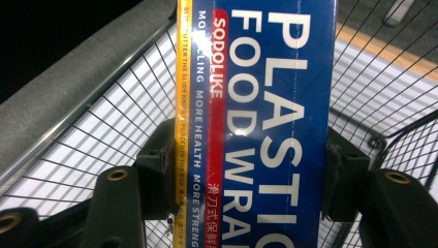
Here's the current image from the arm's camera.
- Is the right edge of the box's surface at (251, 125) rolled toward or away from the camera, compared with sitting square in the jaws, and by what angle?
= 3 deg toward.
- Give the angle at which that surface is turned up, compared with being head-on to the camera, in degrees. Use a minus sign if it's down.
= -5
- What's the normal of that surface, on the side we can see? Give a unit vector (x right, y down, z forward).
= x=-0.05, y=0.08, z=-1.00
